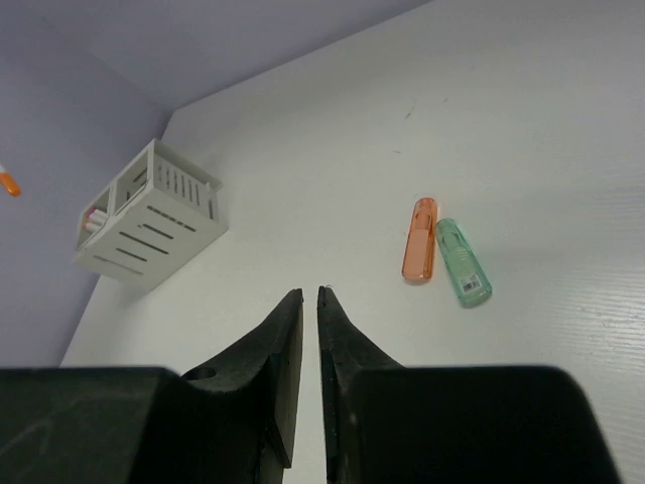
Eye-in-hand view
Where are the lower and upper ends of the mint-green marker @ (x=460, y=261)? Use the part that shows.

(x=481, y=304) and (x=440, y=220)

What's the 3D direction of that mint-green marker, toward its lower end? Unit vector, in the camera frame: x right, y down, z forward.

(0.16, 0.76, -0.63)

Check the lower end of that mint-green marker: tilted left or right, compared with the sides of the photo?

Right.

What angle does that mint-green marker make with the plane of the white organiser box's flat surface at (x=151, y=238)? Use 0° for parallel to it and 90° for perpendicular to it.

86°.

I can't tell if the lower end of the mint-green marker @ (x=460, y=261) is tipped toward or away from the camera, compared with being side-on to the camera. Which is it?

Toward the camera.

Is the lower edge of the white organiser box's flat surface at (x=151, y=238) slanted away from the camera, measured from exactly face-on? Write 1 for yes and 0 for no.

1

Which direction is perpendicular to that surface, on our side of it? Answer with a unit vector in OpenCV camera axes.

(0.23, 0.73, -0.65)

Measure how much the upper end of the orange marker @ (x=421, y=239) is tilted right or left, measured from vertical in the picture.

8° right.

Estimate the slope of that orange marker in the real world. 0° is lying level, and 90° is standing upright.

0°.

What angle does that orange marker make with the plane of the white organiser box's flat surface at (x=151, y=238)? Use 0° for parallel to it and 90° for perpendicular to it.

58°.

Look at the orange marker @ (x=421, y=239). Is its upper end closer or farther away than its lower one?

Farther away.

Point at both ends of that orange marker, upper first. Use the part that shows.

(x=426, y=197) and (x=415, y=281)

